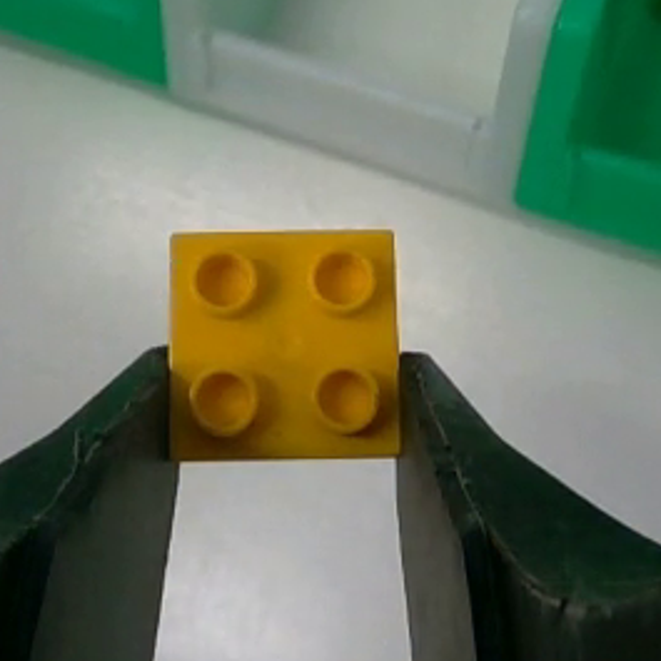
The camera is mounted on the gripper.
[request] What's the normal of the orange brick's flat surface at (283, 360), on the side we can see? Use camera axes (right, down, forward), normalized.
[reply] x=0.01, y=-0.12, z=-0.99
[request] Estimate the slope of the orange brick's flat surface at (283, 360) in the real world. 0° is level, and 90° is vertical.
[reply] 16°
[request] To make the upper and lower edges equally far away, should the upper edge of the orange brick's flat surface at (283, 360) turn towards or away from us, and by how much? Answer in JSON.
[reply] {"turn": "towards", "degrees": 5}
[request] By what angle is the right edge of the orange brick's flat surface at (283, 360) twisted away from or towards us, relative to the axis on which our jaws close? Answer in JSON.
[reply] {"direction": "away", "degrees": 1}
